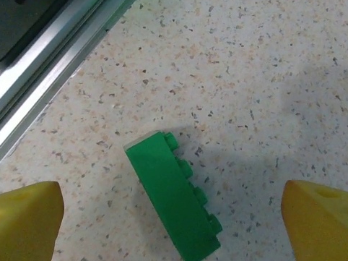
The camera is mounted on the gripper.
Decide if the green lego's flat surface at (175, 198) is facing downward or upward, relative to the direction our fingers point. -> Upward
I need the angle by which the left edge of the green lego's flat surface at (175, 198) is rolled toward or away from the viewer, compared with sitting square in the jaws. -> 1° toward the viewer
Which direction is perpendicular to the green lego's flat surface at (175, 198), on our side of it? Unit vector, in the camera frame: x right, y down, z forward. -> [0.02, 0.01, -1.00]
